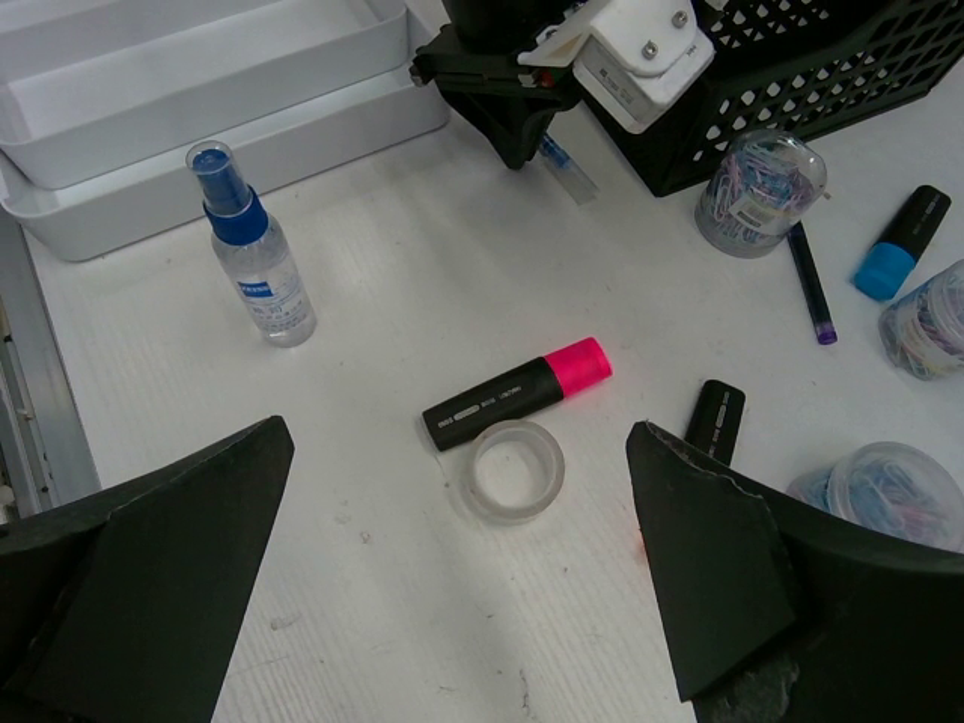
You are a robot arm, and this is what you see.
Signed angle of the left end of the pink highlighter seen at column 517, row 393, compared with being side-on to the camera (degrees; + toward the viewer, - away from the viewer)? 14
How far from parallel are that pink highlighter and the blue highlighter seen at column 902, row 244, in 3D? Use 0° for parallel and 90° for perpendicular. 23°
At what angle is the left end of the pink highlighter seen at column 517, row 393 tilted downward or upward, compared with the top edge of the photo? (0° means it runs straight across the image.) Down by 24°
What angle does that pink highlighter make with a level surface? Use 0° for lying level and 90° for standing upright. 2°
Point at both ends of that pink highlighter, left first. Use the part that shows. column 429, row 432 and column 605, row 355
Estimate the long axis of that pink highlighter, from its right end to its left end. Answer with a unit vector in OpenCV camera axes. (-0.90, 0.38, -0.20)
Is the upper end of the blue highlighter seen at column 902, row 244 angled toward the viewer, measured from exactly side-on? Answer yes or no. No
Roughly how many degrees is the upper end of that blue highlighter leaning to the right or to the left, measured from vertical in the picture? Right by 34°
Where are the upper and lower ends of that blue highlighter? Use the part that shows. column 940, row 189 and column 868, row 295
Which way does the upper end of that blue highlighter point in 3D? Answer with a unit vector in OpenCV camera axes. (0.66, -0.65, 0.37)
